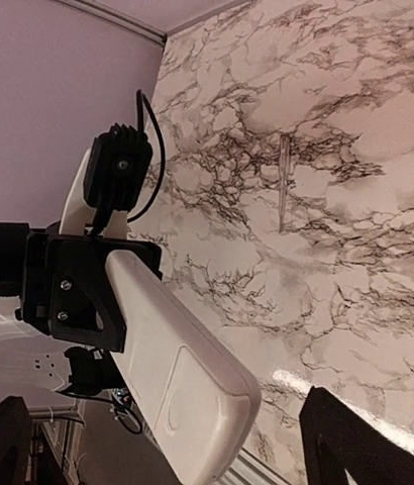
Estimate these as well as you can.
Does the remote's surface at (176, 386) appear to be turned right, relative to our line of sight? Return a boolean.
false

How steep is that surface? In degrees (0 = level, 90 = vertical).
7 deg

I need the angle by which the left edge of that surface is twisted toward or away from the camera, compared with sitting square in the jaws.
62 deg away

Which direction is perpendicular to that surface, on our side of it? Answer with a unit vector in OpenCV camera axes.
x=-0.81, y=-0.09, z=-0.58

